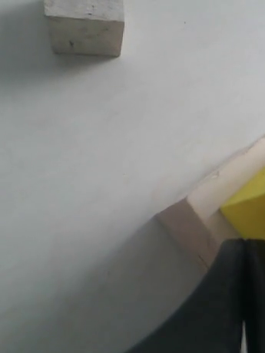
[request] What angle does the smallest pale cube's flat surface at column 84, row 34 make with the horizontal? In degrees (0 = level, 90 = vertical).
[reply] 90°
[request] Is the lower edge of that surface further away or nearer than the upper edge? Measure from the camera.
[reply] Further away
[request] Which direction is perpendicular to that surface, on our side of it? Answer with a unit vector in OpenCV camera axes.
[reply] [0.07, 0.98, -0.19]
